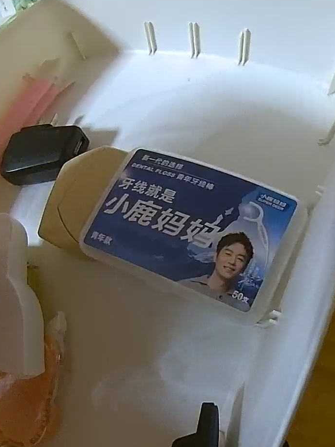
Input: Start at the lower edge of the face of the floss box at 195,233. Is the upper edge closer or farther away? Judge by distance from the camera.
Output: farther away
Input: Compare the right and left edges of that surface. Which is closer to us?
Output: right
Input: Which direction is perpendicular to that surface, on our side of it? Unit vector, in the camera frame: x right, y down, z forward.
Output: [-0.23, -0.38, -0.90]
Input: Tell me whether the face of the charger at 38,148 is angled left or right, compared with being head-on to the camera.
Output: left
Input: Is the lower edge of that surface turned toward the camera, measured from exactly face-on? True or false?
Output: true
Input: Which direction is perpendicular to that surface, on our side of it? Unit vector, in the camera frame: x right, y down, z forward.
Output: [-0.17, -0.30, -0.94]
